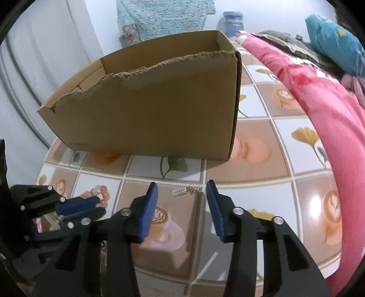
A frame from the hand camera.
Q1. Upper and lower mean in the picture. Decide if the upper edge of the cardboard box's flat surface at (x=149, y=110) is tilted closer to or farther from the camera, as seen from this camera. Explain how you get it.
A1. Normal (right, down, forward): (-0.16, 0.81, -0.57)
Result: closer

